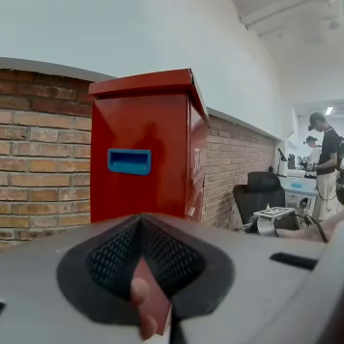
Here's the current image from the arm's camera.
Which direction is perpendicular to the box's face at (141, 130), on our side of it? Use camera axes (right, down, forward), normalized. x=-0.27, y=0.15, z=-0.95
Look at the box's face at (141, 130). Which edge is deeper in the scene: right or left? left
